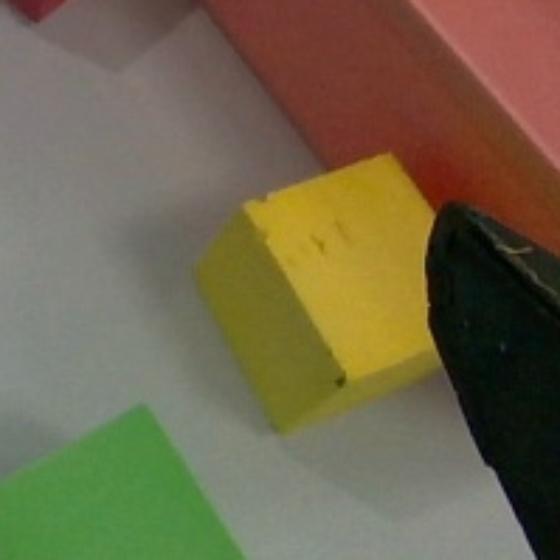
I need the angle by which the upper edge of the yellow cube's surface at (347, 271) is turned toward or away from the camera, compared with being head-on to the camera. 26° away.
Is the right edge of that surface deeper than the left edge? Yes.
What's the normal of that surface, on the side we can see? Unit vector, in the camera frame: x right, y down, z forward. [0.37, -0.39, -0.84]
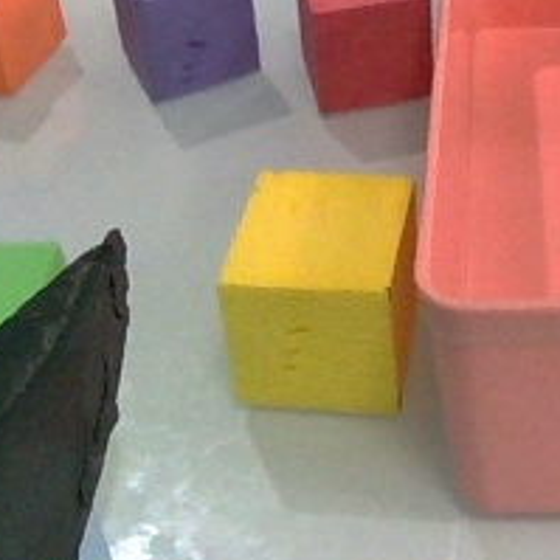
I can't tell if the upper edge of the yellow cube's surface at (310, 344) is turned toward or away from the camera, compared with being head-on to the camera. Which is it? Toward.
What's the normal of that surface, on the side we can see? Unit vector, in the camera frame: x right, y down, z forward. [-0.19, 0.70, -0.69]
